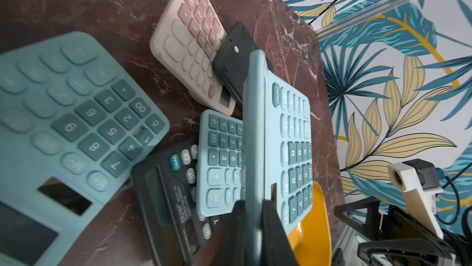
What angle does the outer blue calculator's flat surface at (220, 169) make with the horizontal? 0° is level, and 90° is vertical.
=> 6 deg
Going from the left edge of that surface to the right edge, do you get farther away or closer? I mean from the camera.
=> farther away
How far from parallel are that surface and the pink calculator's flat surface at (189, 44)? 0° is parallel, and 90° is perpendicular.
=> 24 deg
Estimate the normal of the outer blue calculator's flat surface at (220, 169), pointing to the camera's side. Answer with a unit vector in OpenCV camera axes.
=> x=0.69, y=-0.19, z=-0.70
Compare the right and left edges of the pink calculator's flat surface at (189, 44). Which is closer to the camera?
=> the left edge
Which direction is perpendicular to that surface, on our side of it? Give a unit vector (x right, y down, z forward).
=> x=0.90, y=0.06, z=-0.44
